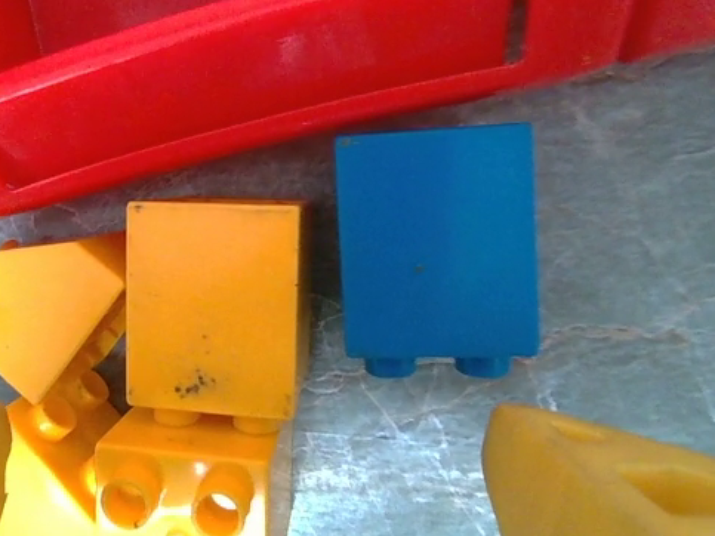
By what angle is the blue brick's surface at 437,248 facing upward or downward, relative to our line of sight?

down by 6°

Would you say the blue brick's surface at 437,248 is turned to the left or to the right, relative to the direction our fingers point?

left

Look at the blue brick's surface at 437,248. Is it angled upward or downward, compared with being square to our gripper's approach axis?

up

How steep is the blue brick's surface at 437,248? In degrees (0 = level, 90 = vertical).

2°

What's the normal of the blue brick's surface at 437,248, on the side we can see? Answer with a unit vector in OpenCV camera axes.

[-0.01, 0.14, -0.99]

